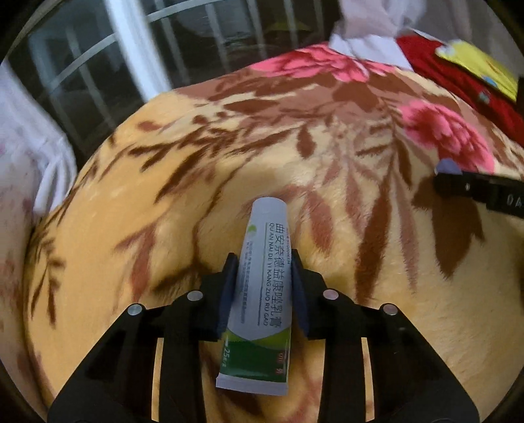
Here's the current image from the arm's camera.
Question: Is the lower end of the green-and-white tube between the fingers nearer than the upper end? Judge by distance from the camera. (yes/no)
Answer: yes

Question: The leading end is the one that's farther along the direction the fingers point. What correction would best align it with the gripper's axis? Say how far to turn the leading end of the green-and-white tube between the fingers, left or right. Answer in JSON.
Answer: {"turn": "left", "degrees": 6}

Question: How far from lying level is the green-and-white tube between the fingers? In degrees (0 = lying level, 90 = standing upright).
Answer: 6 degrees

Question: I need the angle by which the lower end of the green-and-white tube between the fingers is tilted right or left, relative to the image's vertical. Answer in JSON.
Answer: {"direction": "left", "degrees": 5}

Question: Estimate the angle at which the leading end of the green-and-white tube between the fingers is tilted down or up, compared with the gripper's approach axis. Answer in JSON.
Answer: {"direction": "up", "degrees": 35}

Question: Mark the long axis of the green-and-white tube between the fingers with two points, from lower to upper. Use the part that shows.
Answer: column 253, row 393 and column 271, row 197

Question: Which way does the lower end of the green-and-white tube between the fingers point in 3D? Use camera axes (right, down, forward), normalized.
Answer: [-0.09, 0.77, -0.63]

